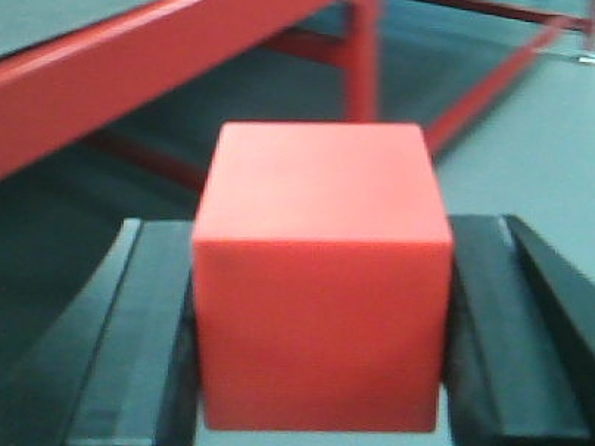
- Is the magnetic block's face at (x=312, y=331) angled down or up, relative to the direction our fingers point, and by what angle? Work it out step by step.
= Normal (right, down, forward): x=0.01, y=0.57, z=-0.82
Fingers: x=0.01, y=-0.55, z=0.84
Result: Down by 2°
